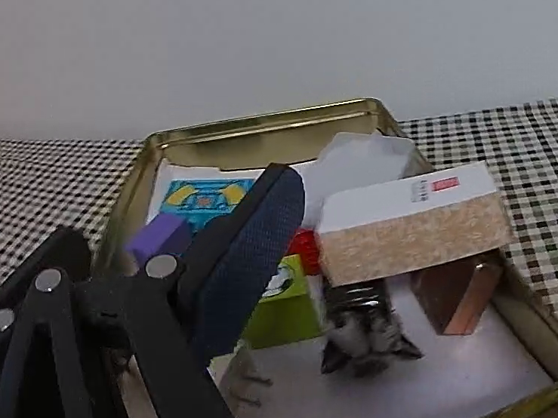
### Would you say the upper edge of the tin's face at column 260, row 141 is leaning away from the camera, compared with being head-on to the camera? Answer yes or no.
no

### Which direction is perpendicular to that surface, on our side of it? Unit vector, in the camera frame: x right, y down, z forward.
[0.02, 0.39, -0.92]

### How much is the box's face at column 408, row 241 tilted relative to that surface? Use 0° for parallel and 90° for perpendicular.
18 degrees

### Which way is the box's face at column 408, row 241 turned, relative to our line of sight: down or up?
down

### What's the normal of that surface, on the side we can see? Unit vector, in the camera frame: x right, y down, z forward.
[-0.28, 0.32, -0.91]

